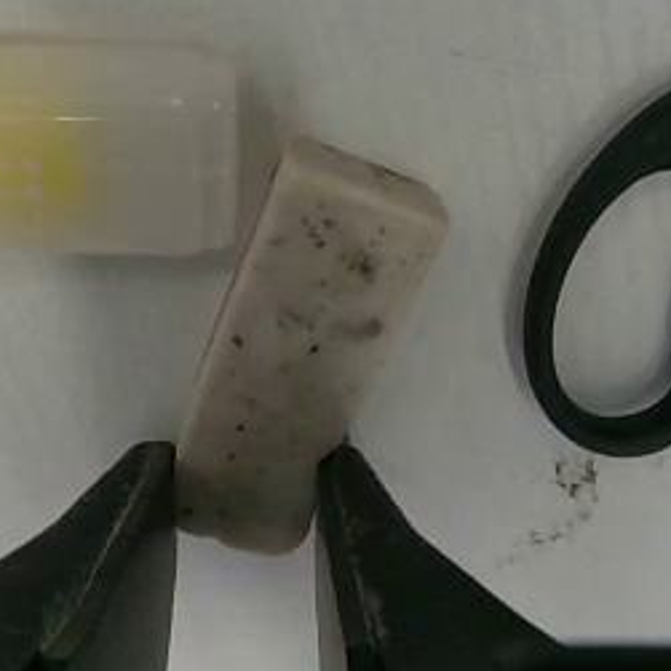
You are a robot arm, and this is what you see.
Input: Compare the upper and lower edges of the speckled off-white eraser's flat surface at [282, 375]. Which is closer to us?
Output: Upper
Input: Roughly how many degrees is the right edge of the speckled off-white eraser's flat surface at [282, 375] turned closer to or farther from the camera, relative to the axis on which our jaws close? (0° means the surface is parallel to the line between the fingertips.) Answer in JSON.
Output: {"direction": "closer", "degrees": 4}
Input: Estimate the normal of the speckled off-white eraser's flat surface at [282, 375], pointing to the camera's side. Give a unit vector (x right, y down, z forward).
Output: (-0.03, 0.47, -0.88)
